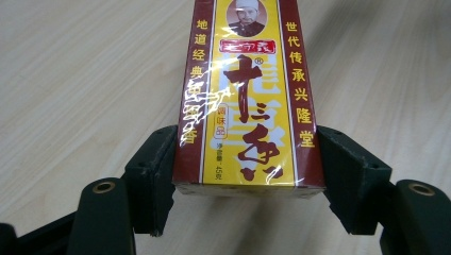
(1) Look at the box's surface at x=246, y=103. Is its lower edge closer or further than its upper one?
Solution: Closer.
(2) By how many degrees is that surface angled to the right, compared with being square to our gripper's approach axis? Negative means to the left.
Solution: 0
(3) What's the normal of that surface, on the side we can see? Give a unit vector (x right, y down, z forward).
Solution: x=0.00, y=-0.41, z=-0.91
